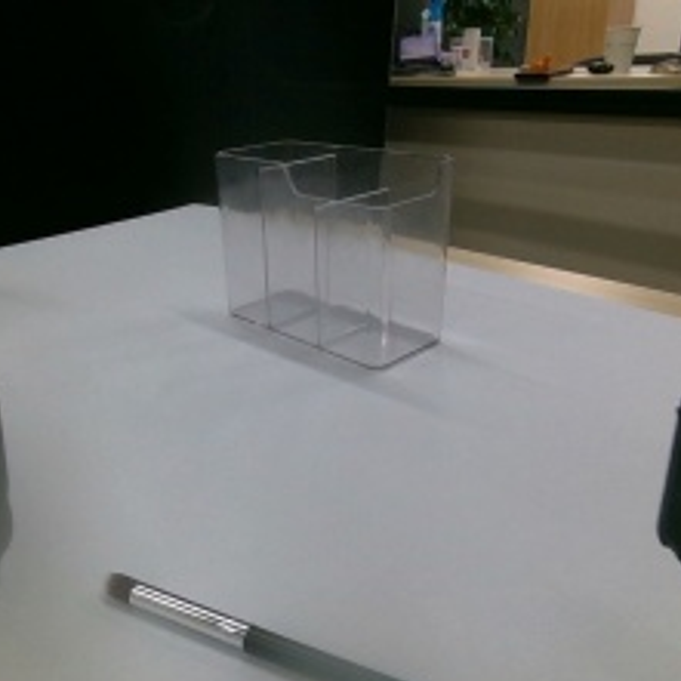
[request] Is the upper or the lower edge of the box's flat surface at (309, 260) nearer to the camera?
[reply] the upper edge
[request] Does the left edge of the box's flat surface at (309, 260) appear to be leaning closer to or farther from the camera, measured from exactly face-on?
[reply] farther from the camera
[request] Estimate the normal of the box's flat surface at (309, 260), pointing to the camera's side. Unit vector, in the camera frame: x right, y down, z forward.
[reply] x=-0.68, y=0.31, z=-0.66
